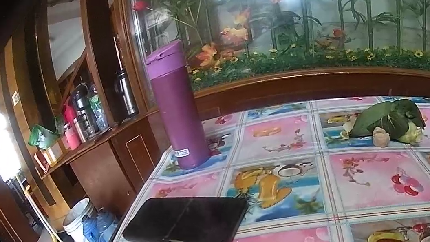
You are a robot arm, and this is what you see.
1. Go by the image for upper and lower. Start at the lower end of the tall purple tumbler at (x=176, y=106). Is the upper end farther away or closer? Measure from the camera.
closer
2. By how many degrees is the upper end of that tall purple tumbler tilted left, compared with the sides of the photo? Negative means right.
16
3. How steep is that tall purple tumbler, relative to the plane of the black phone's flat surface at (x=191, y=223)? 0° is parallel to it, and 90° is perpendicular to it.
87 degrees
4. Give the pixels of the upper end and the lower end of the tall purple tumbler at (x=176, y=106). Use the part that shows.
(x=162, y=45) and (x=196, y=166)
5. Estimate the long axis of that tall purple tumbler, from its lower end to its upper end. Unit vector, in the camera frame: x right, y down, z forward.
x=-0.27, y=-0.92, z=-0.28
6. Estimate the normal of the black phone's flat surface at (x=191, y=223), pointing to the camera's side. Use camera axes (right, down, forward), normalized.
x=-0.24, y=-0.92, z=-0.32
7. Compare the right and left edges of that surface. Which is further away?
left
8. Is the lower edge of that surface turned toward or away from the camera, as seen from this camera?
toward
